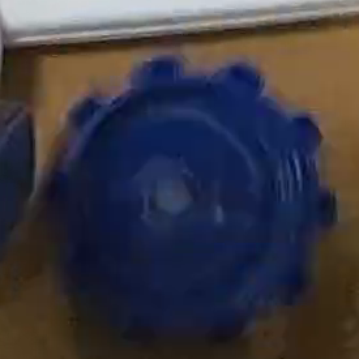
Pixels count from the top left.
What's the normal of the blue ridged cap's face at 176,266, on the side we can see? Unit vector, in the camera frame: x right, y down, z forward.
(-0.06, 0.00, -1.00)
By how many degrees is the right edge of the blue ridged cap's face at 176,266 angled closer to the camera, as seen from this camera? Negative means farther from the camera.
4
